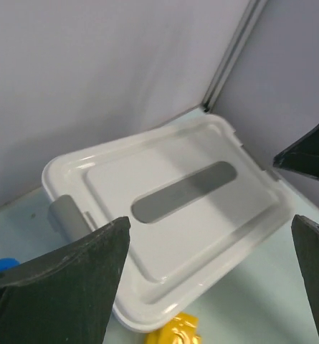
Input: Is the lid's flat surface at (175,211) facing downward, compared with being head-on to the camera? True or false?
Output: false
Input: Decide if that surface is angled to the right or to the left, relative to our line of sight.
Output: right
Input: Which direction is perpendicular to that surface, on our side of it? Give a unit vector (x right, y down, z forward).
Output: [0.24, -0.58, -0.78]
